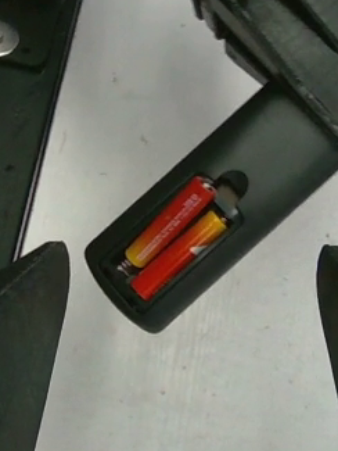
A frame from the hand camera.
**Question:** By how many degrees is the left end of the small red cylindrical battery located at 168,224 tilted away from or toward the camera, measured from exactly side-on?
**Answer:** Away by 8°

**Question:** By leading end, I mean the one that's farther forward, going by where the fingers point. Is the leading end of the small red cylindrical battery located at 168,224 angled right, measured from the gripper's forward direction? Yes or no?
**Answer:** Yes

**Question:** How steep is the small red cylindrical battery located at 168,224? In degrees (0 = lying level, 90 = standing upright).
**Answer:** 23°

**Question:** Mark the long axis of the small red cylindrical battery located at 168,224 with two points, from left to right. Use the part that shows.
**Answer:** 124,267 and 211,182

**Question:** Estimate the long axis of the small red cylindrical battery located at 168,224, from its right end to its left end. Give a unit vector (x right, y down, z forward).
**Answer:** [-0.71, 0.69, 0.13]

